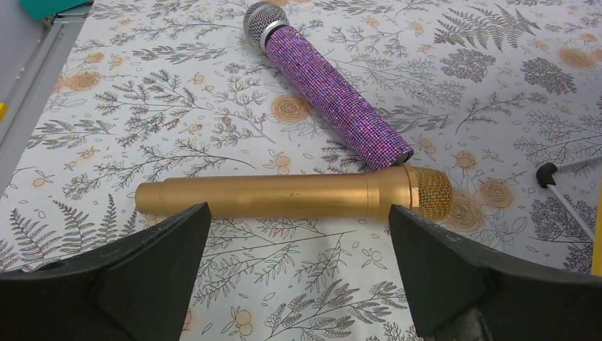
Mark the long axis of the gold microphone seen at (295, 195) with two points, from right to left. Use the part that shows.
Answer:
(452, 191) and (135, 198)
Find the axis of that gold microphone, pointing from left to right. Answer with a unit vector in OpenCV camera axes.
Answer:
(1.00, -0.03, -0.05)
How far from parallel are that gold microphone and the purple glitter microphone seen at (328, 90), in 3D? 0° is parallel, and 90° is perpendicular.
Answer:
56°
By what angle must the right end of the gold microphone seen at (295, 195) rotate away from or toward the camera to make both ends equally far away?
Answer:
turn it 5° away from the camera
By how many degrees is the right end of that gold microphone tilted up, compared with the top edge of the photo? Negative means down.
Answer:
1
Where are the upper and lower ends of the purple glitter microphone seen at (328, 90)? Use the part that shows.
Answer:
(249, 7) and (399, 167)
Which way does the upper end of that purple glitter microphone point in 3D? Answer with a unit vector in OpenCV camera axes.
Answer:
(-0.56, -0.73, 0.39)
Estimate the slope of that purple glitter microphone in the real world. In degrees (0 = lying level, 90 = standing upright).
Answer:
3°
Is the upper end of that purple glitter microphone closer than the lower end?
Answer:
no
